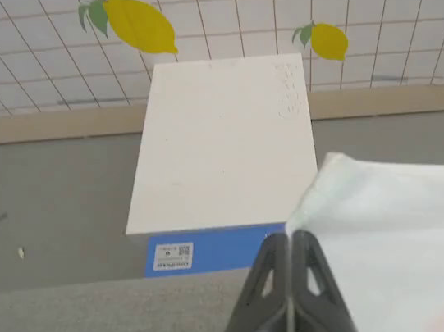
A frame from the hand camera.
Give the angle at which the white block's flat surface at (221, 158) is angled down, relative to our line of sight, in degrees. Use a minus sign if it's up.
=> -40
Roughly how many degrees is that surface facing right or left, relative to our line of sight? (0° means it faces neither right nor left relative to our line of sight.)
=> 13 deg left
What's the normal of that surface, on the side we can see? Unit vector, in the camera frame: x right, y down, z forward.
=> x=-0.17, y=-0.62, z=-0.77
